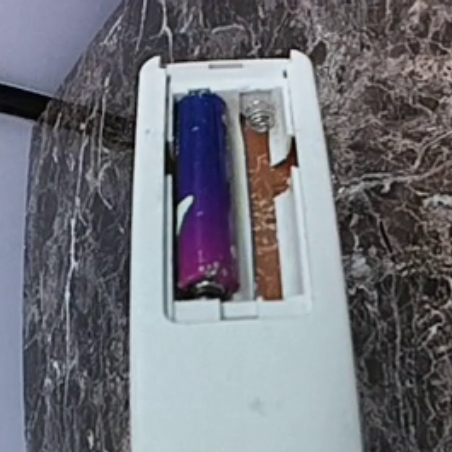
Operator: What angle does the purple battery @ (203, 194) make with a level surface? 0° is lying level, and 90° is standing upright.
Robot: 4°
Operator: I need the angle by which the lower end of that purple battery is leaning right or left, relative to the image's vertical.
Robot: right by 1°
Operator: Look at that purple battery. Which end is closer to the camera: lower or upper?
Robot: the lower end
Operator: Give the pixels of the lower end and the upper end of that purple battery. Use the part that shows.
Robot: (206, 298) and (201, 91)
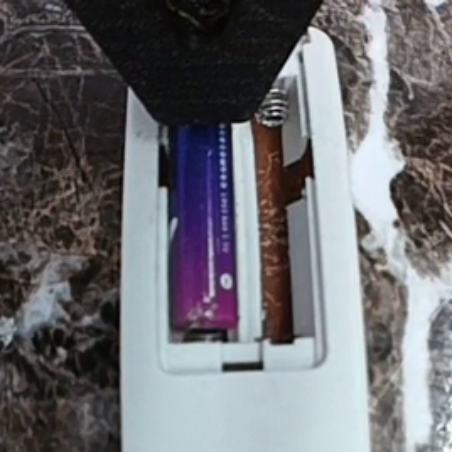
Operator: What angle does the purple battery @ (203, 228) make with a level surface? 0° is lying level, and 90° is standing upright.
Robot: 1°
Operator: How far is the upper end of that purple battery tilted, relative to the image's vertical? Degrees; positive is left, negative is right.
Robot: 0
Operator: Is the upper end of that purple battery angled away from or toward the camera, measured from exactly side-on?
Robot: away from the camera
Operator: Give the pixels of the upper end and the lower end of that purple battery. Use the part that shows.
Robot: (203, 125) and (204, 330)
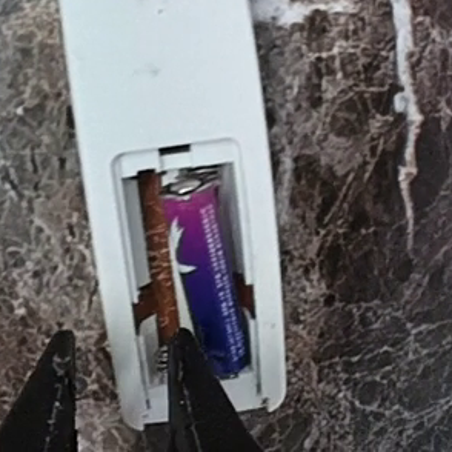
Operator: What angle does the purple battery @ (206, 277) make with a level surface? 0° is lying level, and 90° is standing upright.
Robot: 1°
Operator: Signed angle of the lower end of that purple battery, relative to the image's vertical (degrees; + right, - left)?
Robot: 15
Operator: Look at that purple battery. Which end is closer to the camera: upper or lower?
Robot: the upper end
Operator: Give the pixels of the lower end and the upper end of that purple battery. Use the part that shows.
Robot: (232, 375) and (179, 178)
